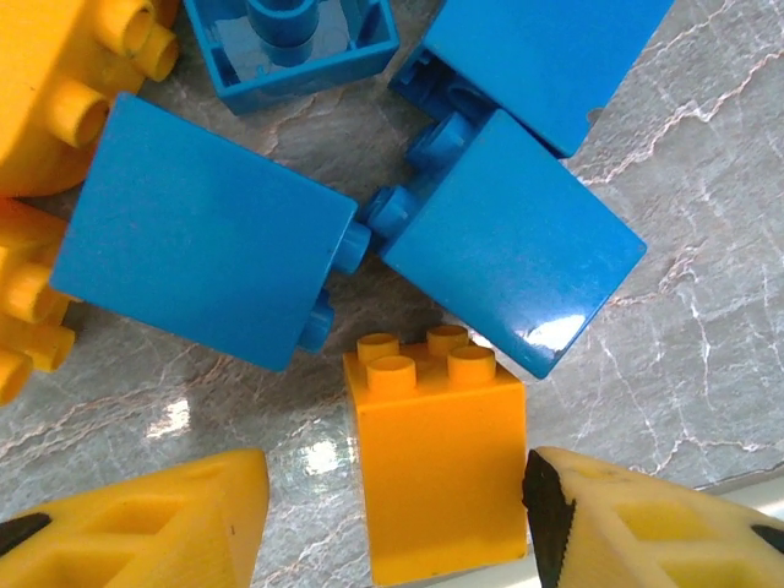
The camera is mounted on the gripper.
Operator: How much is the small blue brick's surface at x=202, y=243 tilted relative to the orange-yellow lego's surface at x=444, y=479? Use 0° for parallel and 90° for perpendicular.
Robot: 3°
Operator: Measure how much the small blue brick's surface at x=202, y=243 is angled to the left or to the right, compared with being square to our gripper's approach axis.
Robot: to the right by 11°
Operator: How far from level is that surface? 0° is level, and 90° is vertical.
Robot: 1°
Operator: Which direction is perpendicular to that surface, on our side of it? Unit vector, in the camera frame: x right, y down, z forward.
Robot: x=0.17, y=0.21, z=-0.96
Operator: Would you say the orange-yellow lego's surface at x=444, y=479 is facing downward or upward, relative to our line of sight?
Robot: downward
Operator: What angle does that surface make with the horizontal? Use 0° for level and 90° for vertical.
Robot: 2°
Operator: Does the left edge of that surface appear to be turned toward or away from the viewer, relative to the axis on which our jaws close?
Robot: toward the viewer
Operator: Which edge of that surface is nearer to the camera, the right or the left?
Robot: the left edge
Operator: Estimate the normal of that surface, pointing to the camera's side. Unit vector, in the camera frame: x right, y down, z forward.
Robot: x=0.14, y=0.18, z=-0.97
